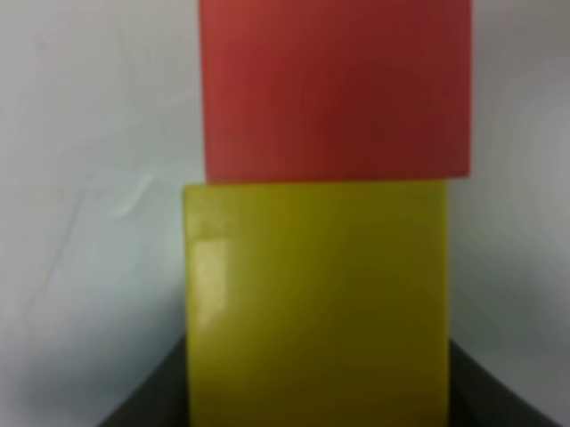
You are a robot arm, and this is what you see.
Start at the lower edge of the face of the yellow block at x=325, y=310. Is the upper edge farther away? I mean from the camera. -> Nope
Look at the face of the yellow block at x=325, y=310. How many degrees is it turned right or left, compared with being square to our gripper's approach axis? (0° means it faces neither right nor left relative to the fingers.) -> 3° left
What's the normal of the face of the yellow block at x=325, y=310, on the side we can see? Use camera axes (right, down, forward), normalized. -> [-0.02, 0.11, -0.99]
